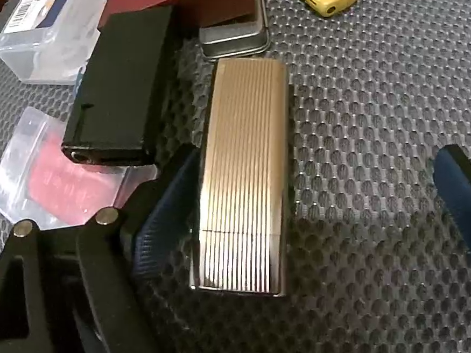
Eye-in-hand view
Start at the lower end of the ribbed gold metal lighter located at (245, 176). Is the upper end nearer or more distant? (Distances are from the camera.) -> More distant
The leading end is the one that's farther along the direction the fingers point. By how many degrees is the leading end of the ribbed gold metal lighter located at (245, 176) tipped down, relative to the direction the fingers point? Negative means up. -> -39
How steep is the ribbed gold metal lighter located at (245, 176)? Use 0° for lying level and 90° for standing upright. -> 1 degree
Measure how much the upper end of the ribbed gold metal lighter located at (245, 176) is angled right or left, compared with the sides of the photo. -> 5 degrees right
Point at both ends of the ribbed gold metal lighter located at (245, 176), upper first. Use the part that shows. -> (258, 57) and (238, 293)
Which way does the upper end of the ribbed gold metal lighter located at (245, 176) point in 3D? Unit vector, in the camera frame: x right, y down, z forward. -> x=0.11, y=-0.97, z=0.23
